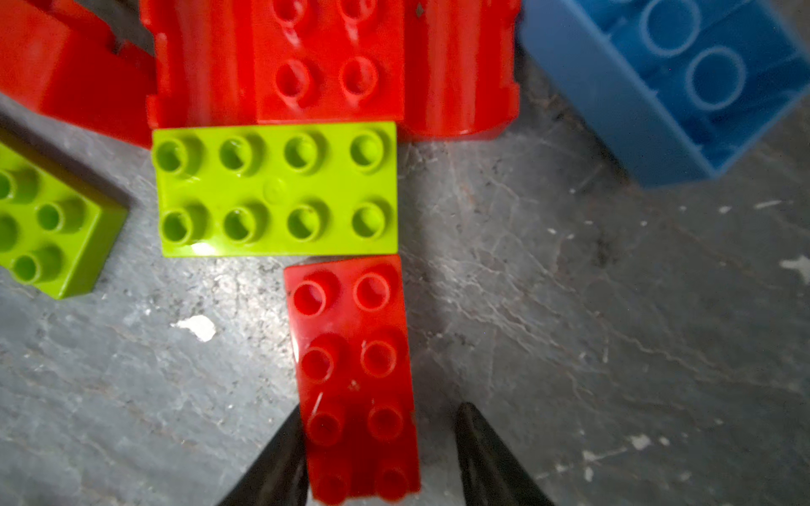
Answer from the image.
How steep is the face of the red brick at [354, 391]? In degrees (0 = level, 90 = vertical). 3°
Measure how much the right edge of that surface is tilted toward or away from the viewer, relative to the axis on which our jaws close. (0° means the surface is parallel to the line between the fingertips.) 0°
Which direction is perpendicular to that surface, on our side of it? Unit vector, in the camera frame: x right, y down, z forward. x=0.07, y=0.04, z=-1.00
